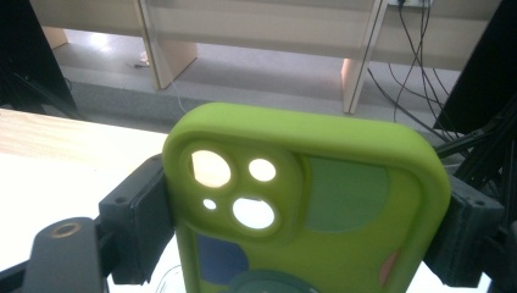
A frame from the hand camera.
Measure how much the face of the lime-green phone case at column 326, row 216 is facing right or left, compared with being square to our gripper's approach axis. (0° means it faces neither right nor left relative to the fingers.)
11° left

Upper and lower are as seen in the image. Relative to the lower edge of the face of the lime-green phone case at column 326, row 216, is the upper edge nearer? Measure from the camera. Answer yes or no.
yes

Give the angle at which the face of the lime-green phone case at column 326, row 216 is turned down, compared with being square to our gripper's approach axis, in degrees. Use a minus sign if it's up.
5

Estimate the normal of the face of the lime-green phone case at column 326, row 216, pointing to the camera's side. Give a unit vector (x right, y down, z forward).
[-0.19, 0.39, -0.90]

